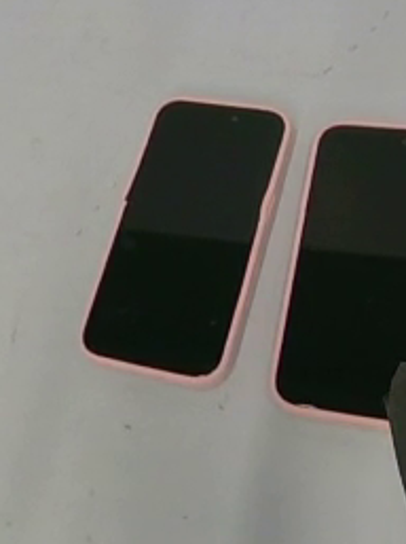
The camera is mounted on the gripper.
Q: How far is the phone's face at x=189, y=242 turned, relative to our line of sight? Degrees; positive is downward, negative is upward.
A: -25
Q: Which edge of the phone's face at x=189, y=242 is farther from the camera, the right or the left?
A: left
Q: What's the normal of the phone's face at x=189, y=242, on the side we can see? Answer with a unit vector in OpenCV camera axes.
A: (-0.20, -0.38, -0.90)
